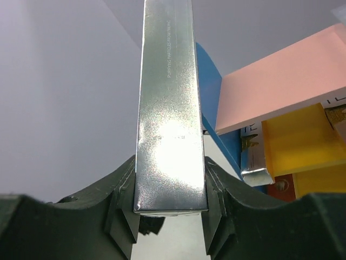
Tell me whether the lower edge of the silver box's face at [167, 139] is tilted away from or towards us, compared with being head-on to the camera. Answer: Towards us.
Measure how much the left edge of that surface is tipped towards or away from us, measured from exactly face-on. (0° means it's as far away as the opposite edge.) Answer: Towards us by 2 degrees.
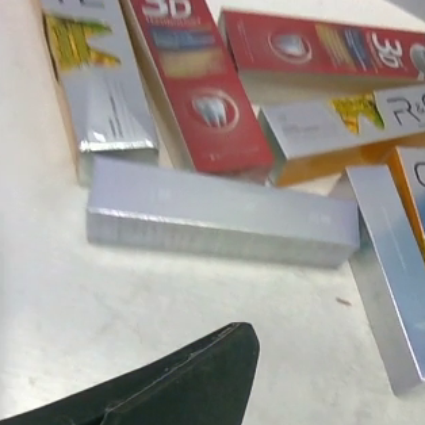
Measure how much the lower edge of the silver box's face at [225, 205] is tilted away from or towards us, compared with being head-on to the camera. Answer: Towards us by 27 degrees.
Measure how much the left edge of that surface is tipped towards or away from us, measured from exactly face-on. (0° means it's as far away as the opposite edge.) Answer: Towards us by 12 degrees.
